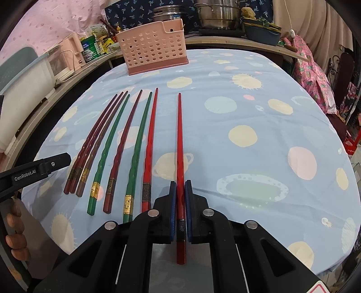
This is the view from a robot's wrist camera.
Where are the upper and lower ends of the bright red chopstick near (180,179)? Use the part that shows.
(179,92) and (181,264)
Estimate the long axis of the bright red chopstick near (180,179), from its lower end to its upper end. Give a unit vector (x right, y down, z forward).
[-0.01, -0.72, 0.69]
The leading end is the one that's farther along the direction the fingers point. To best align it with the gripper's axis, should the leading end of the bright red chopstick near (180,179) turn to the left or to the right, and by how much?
turn it 1° right
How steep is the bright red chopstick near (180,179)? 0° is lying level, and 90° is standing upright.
4°
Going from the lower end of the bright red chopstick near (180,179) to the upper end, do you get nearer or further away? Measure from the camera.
further away
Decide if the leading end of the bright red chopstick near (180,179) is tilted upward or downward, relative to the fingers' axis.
up
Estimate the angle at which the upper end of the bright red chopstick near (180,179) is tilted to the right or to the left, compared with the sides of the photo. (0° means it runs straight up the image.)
1° left
